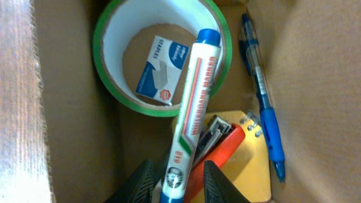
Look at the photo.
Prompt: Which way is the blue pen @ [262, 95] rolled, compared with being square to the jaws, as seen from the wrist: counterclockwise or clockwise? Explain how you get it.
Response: Ends: upper [241, 15]; lower [283, 181]
Axis, lower to upper (right, down, forward): x=-0.14, y=-0.96, z=0.23
Fingers: x=0.00, y=-0.42, z=0.91
Result: Counterclockwise

